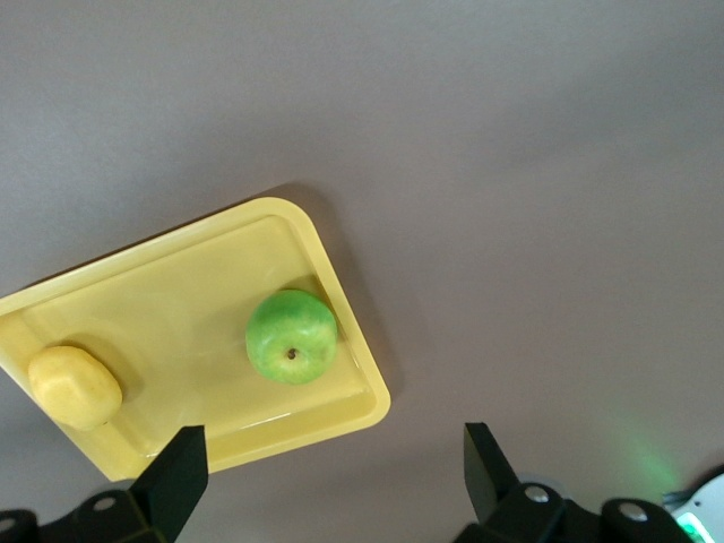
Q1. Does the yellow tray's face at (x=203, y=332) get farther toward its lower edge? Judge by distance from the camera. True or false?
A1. true

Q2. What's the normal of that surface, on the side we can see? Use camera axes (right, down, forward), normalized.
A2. x=0.02, y=0.46, z=-0.89

